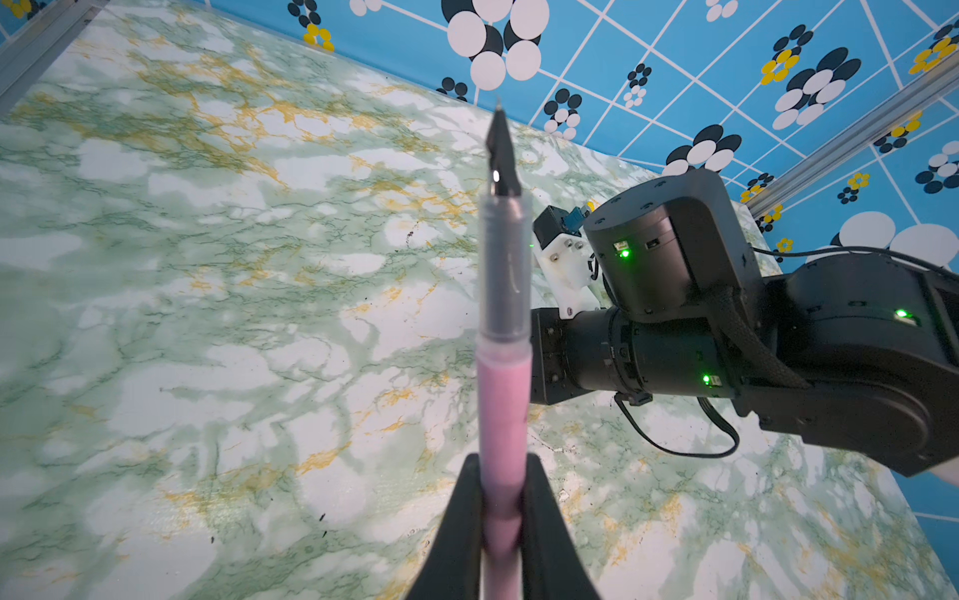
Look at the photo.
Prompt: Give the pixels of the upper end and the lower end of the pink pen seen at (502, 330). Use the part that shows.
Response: (502, 107) and (503, 599)

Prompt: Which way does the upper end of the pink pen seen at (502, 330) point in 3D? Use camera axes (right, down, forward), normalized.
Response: (-0.02, -0.95, -0.32)

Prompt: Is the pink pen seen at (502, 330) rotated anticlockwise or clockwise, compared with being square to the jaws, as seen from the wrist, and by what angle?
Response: 0°

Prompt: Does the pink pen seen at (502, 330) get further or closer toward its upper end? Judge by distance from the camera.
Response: closer

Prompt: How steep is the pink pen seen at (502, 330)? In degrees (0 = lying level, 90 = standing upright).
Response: 42°

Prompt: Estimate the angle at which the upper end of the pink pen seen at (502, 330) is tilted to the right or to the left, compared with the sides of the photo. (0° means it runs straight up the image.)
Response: 0°

